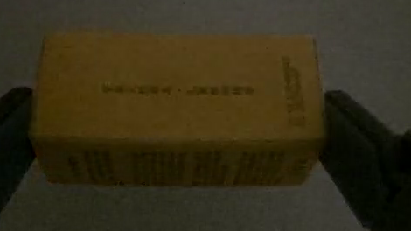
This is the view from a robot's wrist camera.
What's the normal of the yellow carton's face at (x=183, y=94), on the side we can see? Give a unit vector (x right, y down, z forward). [0.06, -0.46, -0.89]
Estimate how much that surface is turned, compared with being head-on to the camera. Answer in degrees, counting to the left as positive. -2
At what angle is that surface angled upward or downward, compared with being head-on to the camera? 29 degrees up
